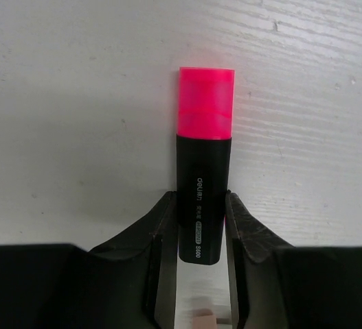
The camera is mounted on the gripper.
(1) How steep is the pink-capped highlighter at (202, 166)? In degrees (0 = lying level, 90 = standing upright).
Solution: 0 degrees
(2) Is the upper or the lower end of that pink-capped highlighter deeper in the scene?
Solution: Lower
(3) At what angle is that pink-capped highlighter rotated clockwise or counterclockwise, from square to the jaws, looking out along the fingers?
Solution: 3 degrees CW
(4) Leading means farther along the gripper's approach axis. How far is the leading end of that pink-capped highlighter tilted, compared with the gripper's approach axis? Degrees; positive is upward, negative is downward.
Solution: 56
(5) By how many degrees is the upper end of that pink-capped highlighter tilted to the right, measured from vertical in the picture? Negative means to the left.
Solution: 1
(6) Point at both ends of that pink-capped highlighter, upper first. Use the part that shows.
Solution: (204, 68) and (201, 264)
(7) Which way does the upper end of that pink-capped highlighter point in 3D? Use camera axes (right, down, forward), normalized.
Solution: (-0.01, -0.96, -0.28)
